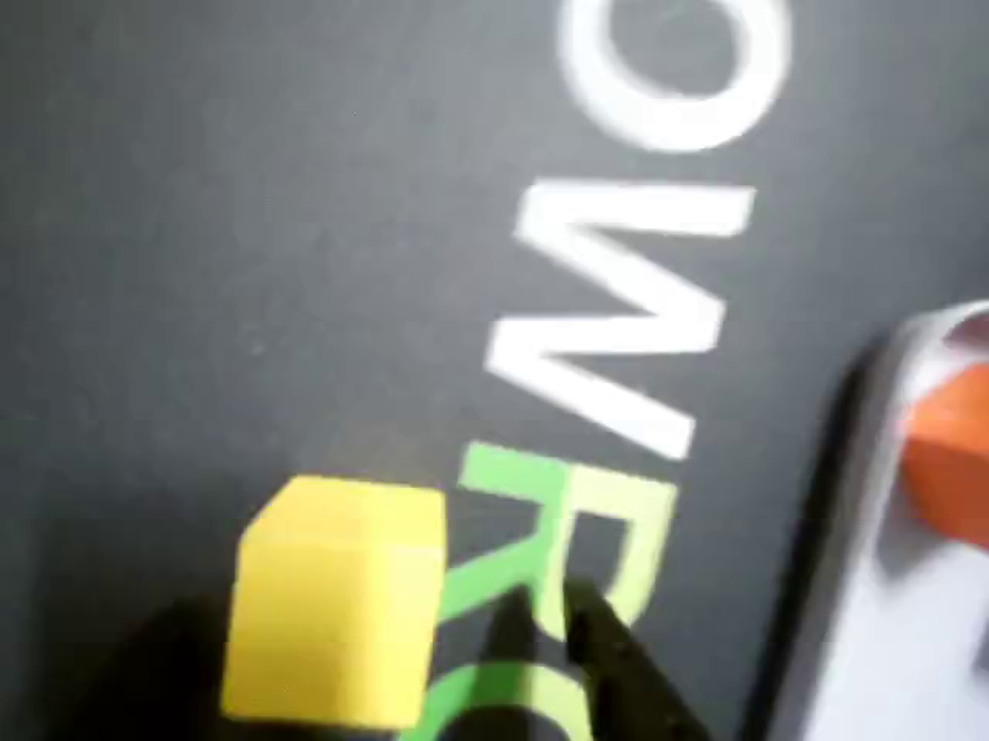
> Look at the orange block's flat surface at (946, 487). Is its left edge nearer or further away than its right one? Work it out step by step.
Normal (right, down, forward): [-0.89, 0.46, -0.05]
Result: further away
